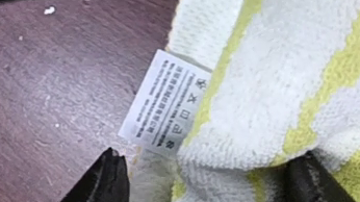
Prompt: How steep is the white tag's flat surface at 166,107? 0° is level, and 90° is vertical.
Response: 3 degrees

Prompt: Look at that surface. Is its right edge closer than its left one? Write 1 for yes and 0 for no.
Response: 1

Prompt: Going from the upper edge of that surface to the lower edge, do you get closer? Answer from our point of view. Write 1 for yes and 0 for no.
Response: 0

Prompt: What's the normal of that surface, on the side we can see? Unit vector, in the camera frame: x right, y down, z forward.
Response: (-0.31, 0.14, -0.94)

